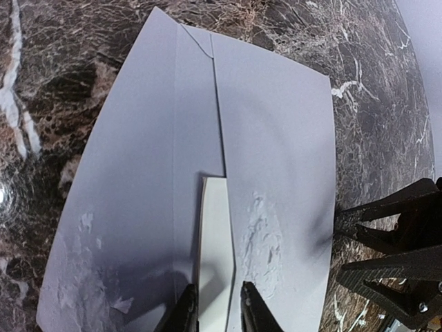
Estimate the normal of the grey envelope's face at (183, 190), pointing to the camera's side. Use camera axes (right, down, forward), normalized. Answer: x=0.51, y=-0.03, z=-0.86
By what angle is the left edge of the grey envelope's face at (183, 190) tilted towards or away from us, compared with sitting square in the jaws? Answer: 30° towards us
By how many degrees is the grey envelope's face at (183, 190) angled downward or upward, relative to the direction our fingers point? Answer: 25° upward
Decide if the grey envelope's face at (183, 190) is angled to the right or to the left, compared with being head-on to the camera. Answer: To the right
